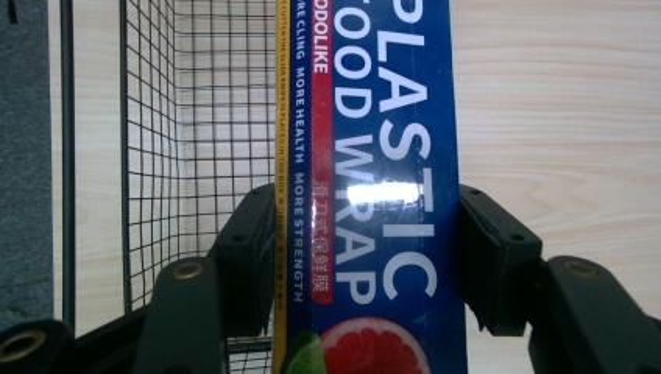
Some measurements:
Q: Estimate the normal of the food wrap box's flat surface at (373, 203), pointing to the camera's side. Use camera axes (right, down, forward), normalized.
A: [0.17, -0.19, -0.97]
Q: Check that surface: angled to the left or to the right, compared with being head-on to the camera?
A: Right
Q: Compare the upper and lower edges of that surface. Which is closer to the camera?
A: Lower
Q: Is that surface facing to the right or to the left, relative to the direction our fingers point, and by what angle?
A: Right by 11°
